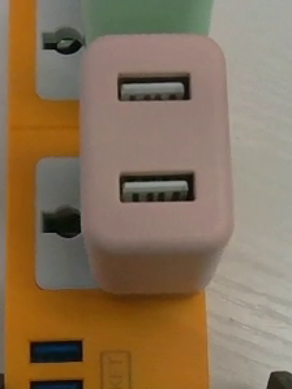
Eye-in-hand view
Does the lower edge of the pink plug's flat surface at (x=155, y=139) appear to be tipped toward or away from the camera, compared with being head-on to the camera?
Toward.
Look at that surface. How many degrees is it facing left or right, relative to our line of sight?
Left by 4 degrees.
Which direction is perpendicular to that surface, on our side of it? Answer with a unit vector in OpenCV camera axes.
(-0.08, -0.38, -0.92)
